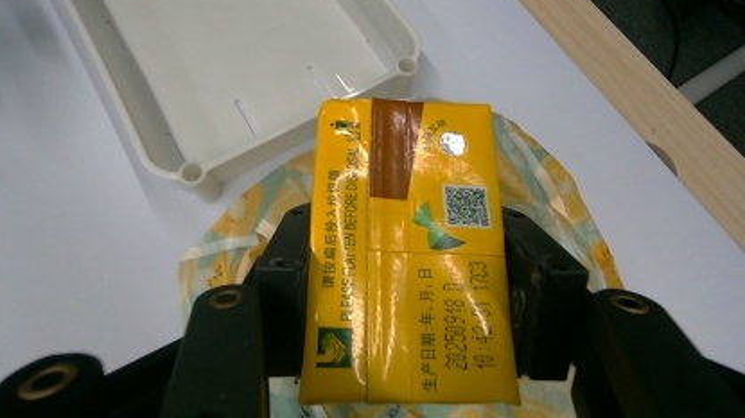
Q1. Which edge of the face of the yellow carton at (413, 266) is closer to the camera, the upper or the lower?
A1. lower

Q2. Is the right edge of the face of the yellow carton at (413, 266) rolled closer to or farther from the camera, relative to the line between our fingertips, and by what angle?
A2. 1 deg farther

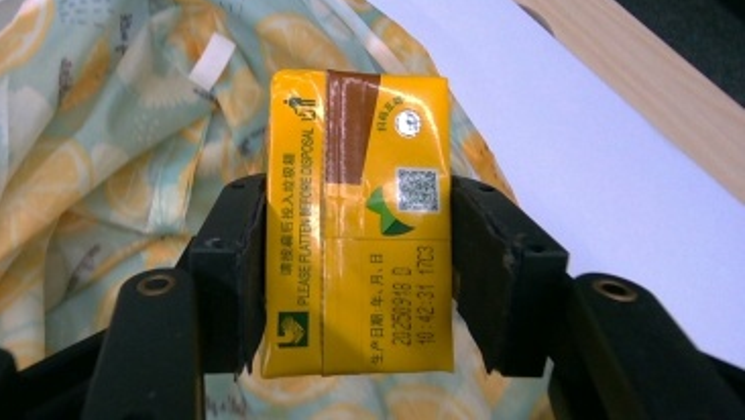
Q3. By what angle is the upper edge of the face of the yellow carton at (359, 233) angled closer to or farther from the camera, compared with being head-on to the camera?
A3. 2 deg farther

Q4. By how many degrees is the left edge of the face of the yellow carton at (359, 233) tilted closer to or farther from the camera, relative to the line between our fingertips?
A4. 3 deg closer

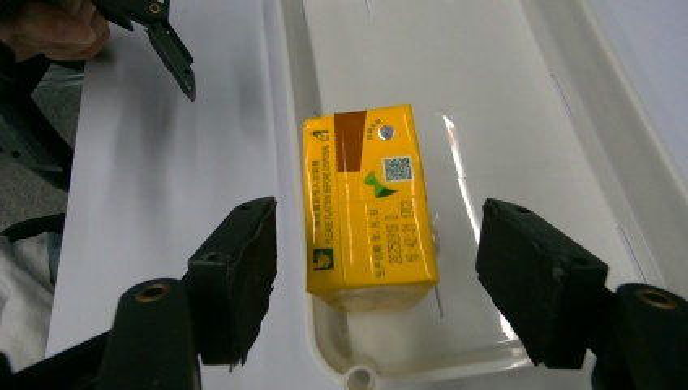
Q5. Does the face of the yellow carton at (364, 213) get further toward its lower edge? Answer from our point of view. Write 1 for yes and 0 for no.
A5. 0

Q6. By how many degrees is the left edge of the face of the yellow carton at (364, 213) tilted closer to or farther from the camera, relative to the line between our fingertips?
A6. 6 deg farther

